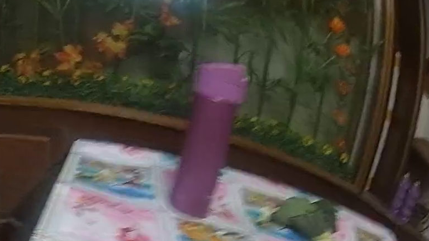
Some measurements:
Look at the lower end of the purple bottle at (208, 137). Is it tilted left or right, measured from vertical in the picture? Left.
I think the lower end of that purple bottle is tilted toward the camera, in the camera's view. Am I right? No.
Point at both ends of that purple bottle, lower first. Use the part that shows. (186, 214) and (225, 60)
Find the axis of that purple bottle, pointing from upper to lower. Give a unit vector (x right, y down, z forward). [-0.28, 0.95, 0.14]
